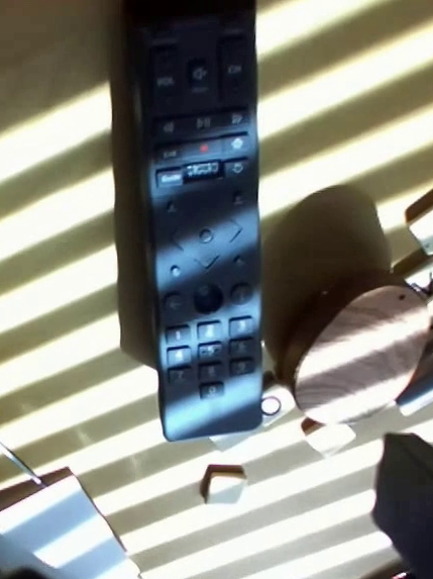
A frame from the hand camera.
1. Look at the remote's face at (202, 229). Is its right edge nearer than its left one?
No
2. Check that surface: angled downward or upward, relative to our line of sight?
Down
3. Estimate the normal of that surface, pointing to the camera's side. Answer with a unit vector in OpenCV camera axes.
x=0.26, y=0.34, z=-0.90
